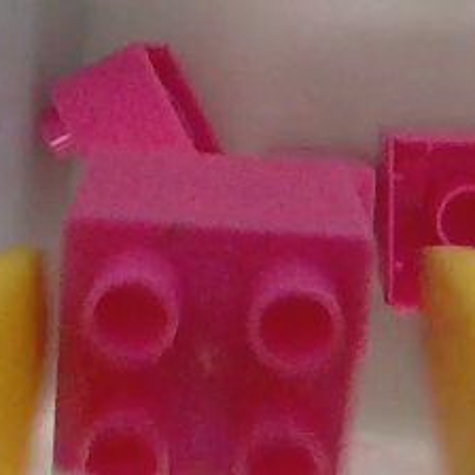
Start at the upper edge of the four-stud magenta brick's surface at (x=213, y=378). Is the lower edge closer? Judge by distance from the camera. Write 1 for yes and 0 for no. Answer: 0
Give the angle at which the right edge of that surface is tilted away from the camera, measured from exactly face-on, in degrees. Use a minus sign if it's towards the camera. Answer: -3
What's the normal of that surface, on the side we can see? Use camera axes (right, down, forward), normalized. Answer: [-0.02, 0.35, -0.94]
